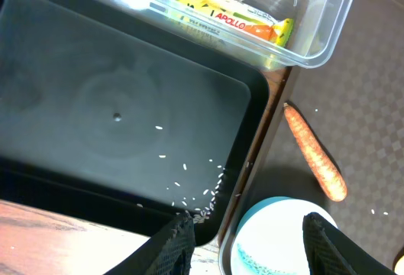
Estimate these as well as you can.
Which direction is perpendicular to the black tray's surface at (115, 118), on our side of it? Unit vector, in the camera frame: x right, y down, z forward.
[0.02, 0.09, -1.00]
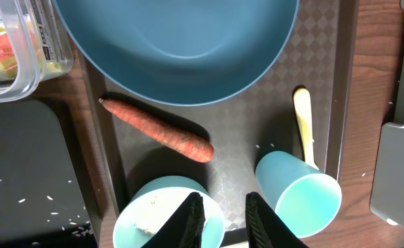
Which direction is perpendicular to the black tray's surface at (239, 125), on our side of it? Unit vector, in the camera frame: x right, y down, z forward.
[0.14, 0.28, -0.95]
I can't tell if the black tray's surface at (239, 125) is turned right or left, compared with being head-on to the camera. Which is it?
right
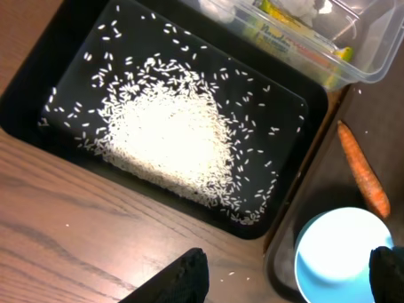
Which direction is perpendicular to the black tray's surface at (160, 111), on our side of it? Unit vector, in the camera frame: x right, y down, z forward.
[-0.04, -0.04, -1.00]
